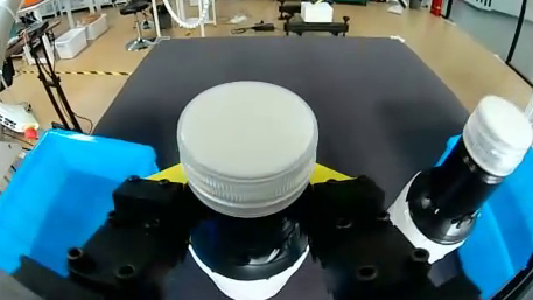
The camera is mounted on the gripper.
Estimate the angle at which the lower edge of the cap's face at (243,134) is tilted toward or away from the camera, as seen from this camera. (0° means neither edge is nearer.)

Toward by 35°.

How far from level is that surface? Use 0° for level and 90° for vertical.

8°.

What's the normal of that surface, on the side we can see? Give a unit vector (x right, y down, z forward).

x=0.04, y=-0.53, z=-0.85

